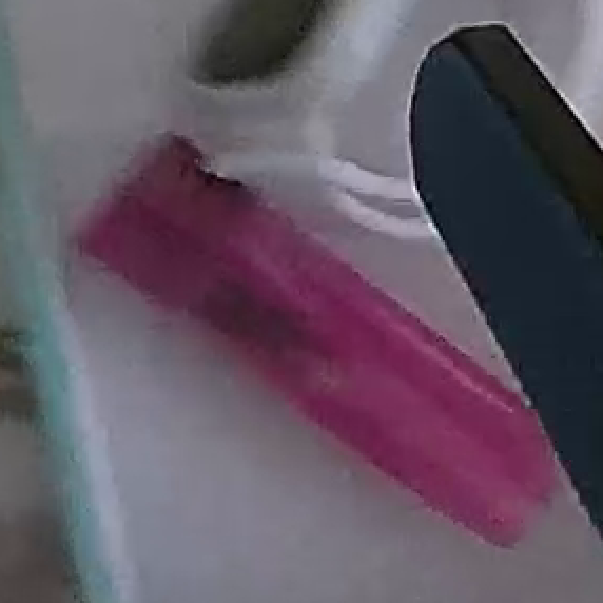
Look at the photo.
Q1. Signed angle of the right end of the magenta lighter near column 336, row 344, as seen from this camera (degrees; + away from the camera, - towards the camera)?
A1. 19

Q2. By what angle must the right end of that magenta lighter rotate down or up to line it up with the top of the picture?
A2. Turn it up by 38 degrees

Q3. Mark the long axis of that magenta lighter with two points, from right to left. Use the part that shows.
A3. column 547, row 505 and column 126, row 174

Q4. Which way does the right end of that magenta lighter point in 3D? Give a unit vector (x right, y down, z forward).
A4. x=0.74, y=0.62, z=0.27

